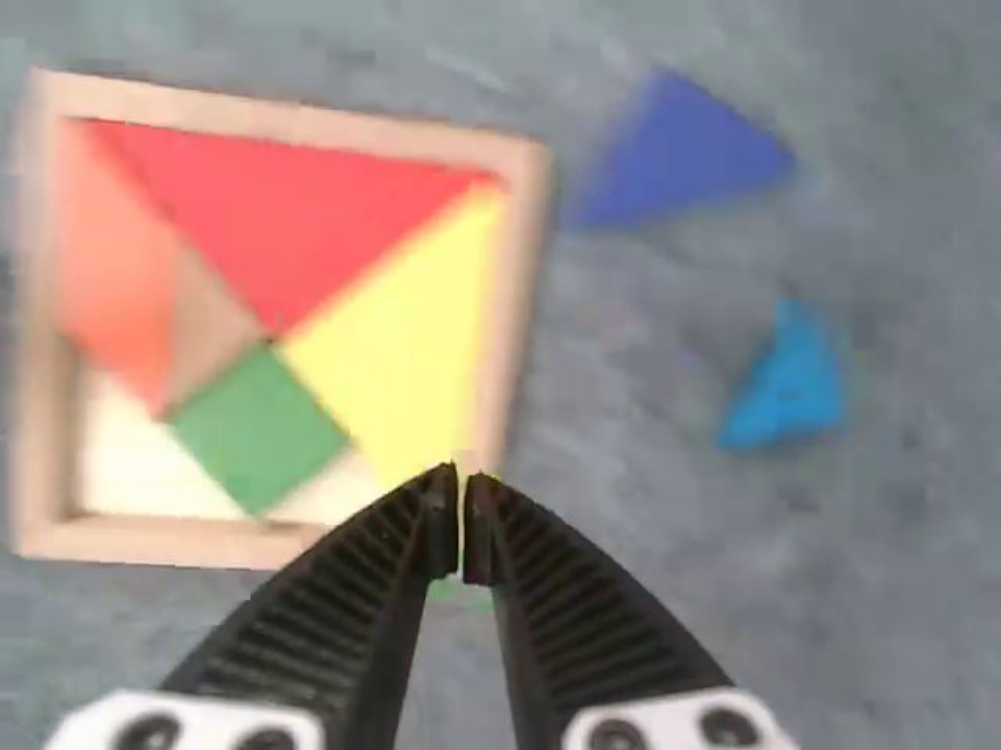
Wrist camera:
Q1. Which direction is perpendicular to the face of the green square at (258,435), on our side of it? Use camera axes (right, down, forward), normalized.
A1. (0.04, 0.19, -0.98)

